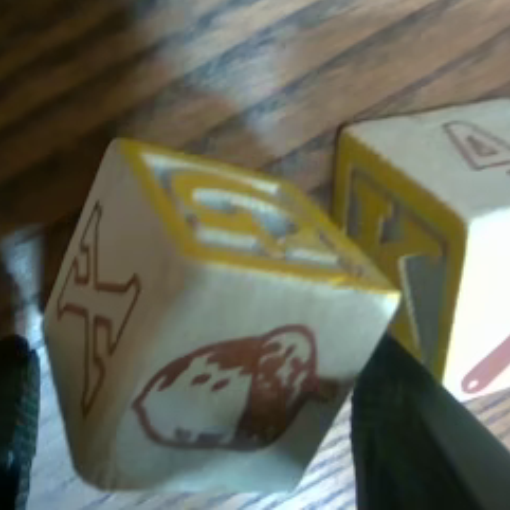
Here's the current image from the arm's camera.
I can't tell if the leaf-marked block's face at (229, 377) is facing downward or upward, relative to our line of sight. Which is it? Downward
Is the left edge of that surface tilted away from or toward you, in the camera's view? Toward me
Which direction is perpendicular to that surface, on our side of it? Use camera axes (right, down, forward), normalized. (0.34, 0.48, -0.81)
